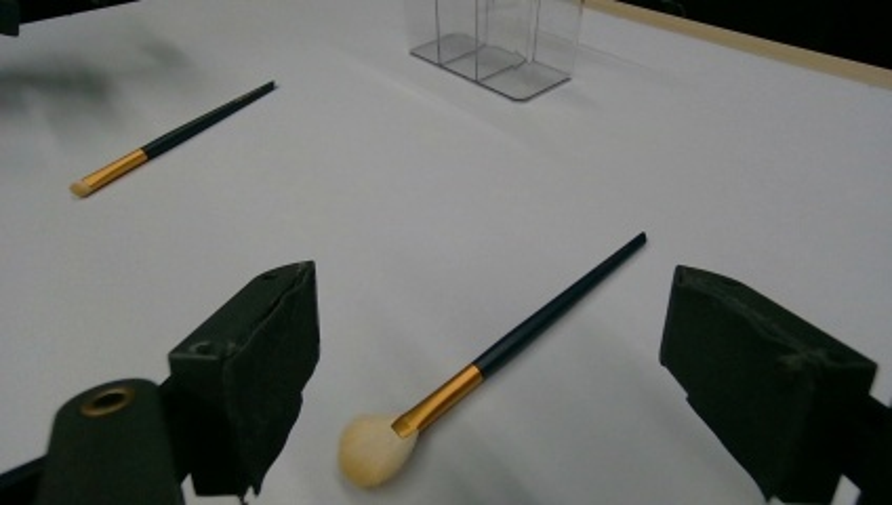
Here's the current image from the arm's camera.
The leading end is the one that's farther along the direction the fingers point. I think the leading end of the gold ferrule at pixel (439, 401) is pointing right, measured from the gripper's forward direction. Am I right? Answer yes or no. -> Yes.
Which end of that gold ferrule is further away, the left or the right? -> Right.
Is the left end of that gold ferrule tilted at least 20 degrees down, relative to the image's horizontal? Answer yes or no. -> Yes.
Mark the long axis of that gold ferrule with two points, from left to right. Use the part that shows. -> (397, 434) and (479, 370)
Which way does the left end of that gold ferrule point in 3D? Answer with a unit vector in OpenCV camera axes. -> [-0.77, 0.48, -0.42]
